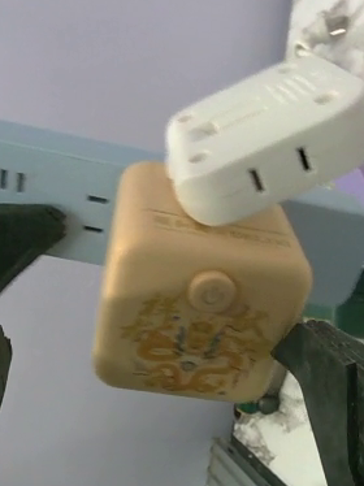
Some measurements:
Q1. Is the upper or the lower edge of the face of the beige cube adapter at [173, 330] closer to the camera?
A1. The upper edge.

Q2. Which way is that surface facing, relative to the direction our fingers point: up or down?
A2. Up.

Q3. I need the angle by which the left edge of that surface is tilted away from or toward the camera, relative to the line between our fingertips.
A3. 0°.

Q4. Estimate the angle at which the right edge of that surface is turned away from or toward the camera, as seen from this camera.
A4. 0°.

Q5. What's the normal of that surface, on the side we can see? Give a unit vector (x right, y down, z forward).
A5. [0.02, 0.49, -0.87]

